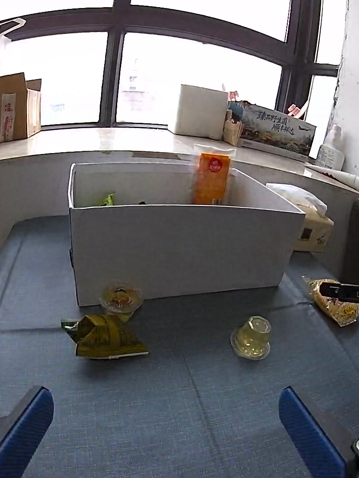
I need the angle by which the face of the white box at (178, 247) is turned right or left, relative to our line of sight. right by 22 degrees
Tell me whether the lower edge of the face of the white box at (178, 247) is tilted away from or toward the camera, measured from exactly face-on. away from the camera
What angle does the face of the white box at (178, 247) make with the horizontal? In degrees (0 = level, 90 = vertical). 90 degrees
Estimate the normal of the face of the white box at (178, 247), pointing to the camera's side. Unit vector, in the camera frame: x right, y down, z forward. (0.32, 0.47, -0.82)
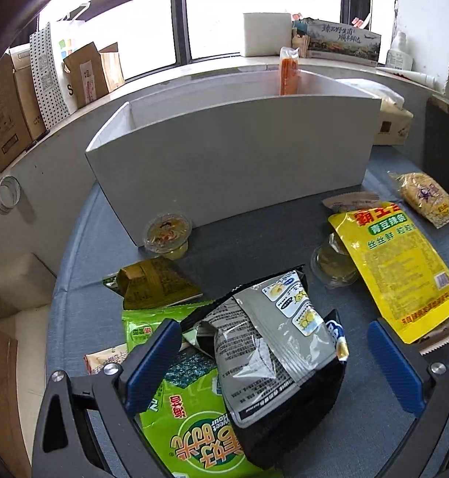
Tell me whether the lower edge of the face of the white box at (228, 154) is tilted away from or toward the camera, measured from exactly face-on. away from the camera
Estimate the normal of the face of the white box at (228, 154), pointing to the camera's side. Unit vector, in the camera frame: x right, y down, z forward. (0.24, 0.70, -0.67)
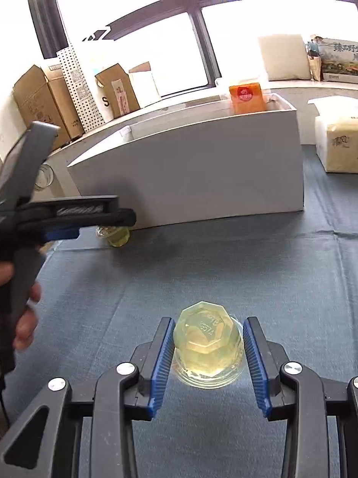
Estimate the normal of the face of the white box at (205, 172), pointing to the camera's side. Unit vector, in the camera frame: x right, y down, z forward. (-0.22, 0.65, -0.73)
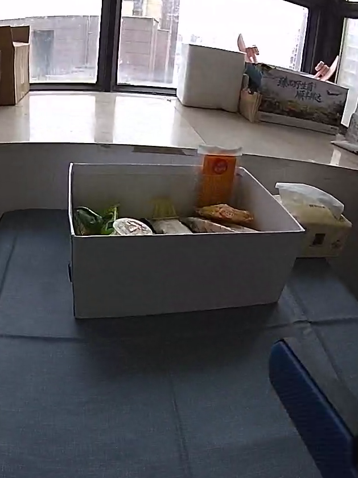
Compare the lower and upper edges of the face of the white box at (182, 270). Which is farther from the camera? the lower edge
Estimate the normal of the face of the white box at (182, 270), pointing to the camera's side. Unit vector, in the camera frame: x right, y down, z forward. (0.27, 0.55, -0.79)
